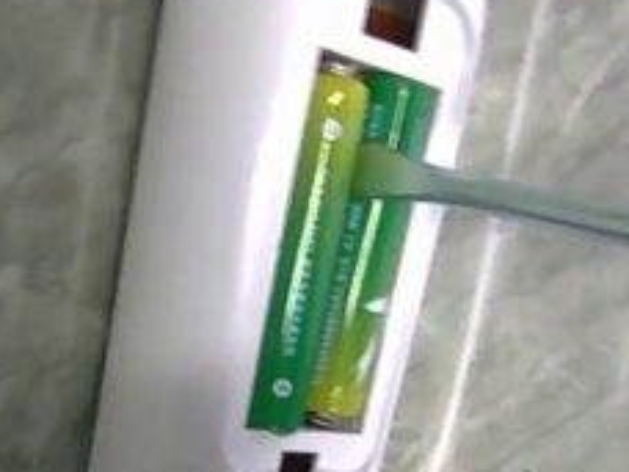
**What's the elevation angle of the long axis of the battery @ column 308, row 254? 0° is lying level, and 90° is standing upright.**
2 degrees

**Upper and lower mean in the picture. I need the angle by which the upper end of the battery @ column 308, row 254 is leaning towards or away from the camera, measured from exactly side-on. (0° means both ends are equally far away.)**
towards by 4 degrees

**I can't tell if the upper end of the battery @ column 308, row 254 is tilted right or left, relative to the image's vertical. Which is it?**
right

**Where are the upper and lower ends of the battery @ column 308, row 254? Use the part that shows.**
column 346, row 59 and column 274, row 432

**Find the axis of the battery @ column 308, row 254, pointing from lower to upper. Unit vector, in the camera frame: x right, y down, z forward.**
x=0.18, y=-0.98, z=-0.06

